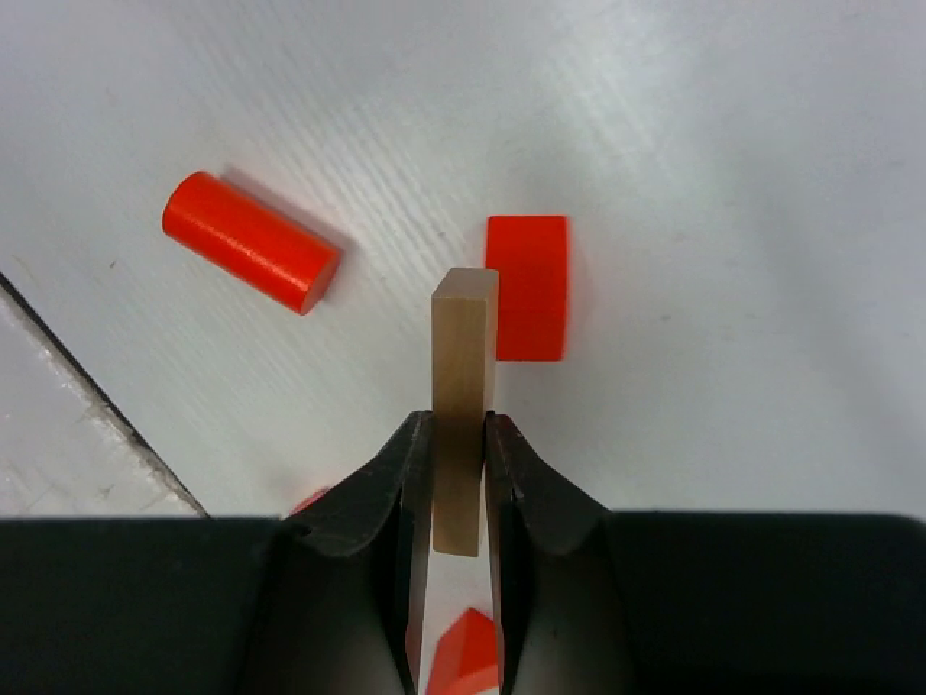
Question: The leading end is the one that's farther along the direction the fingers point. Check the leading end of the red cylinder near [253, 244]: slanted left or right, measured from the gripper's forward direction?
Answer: Left.

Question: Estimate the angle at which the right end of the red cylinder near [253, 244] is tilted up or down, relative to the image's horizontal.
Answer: 30 deg down.

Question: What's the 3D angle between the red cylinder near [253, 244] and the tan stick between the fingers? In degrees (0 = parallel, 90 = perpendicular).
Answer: 63 deg.

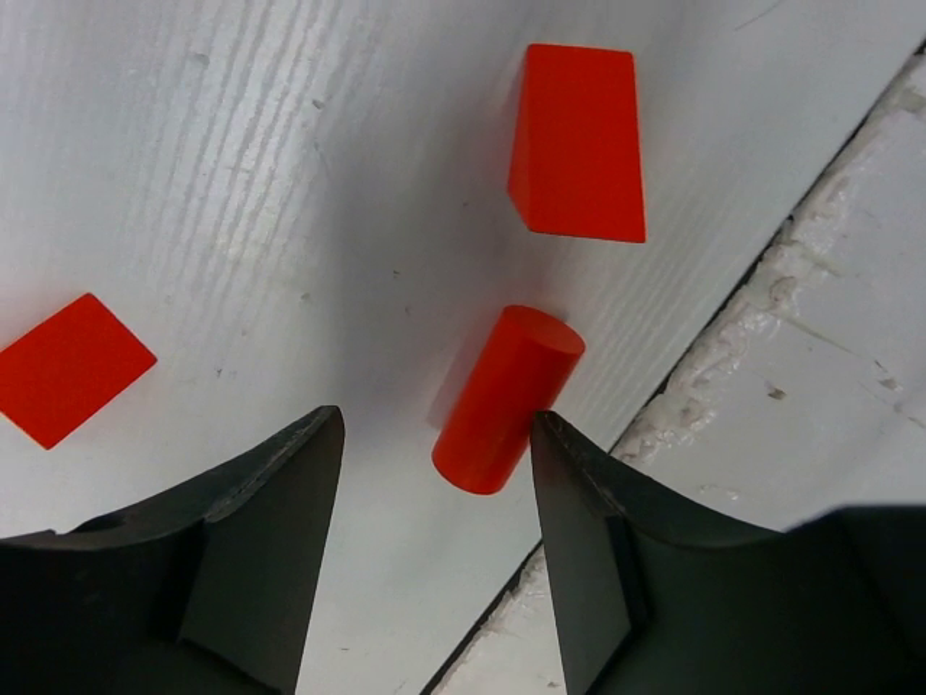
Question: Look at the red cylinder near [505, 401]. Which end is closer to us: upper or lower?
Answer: Upper.

